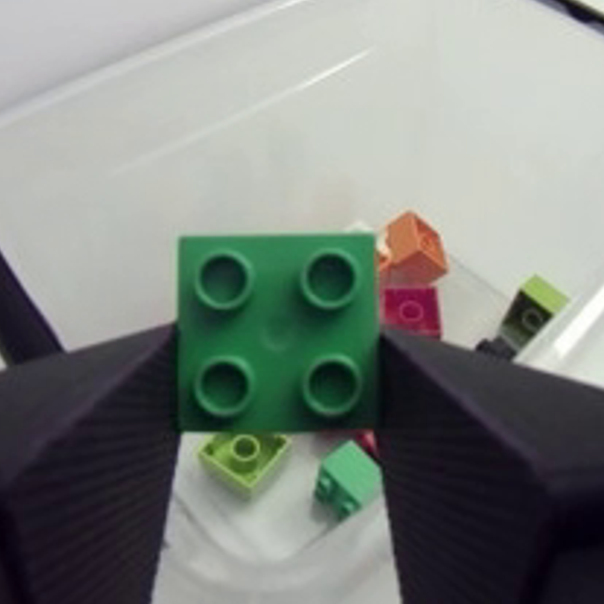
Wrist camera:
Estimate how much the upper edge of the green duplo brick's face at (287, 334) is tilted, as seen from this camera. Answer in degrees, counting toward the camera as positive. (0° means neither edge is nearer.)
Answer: -8
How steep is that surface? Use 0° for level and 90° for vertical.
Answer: 26 deg
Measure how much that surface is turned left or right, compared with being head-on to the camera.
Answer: 2 deg right
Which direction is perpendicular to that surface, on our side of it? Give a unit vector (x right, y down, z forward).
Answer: [0.05, -0.18, -0.98]
